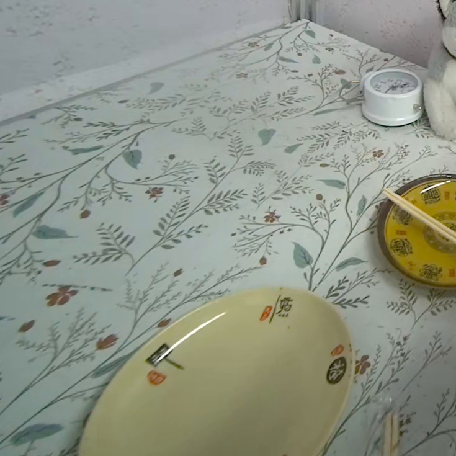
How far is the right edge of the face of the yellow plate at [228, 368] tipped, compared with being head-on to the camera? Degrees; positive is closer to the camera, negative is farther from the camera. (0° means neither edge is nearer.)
8
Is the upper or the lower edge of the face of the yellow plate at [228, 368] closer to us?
the lower edge
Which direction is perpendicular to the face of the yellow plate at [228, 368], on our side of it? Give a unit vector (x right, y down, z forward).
[-0.10, -0.64, -0.76]
